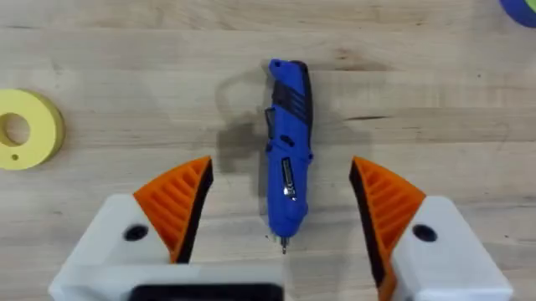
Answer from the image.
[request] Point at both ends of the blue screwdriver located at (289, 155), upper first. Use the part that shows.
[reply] (292, 59) and (286, 253)
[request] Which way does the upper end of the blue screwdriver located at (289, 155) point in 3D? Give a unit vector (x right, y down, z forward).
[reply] (0.03, -1.00, -0.09)
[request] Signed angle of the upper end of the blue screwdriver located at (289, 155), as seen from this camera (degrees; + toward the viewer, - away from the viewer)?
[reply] 7
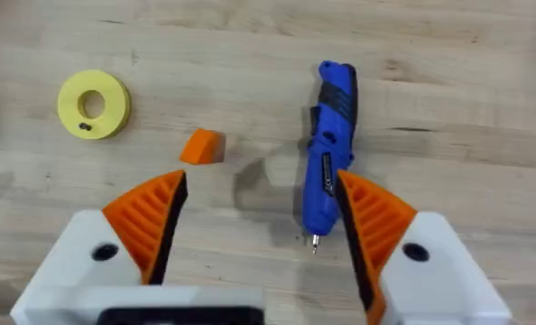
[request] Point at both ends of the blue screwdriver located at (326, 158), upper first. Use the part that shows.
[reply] (342, 62) and (310, 252)
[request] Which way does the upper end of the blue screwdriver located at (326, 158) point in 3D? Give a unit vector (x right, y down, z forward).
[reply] (0.17, -0.99, 0.03)
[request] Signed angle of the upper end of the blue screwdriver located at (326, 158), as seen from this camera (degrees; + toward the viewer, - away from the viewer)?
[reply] -4
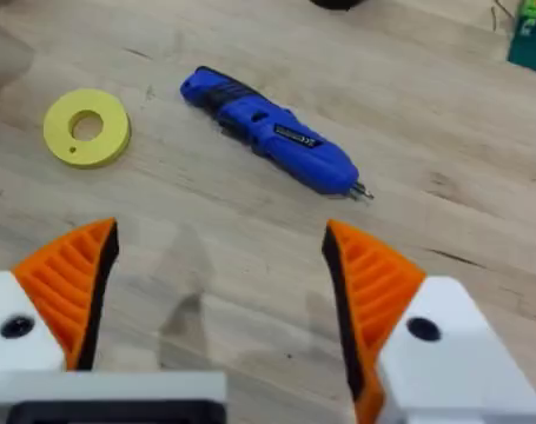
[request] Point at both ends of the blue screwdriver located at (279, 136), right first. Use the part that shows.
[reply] (370, 201) and (189, 73)
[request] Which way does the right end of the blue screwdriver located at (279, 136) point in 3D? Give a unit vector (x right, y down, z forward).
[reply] (0.79, 0.61, -0.12)
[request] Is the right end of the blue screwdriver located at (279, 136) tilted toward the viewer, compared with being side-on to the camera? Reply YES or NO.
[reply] YES
